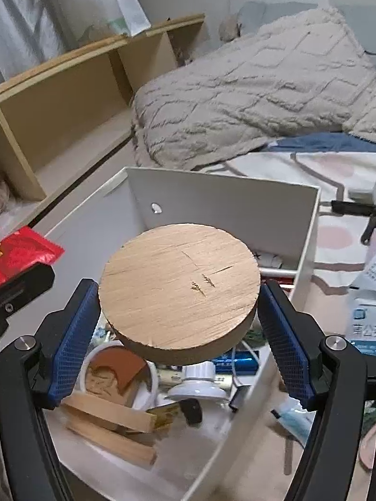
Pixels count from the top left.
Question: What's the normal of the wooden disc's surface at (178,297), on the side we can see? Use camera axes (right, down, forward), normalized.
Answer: [-0.07, -0.66, -0.75]

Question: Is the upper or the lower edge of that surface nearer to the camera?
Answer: lower

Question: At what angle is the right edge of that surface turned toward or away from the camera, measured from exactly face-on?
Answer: toward by 7 degrees

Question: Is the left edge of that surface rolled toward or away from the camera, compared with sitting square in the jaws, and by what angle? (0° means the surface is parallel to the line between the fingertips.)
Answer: away by 6 degrees

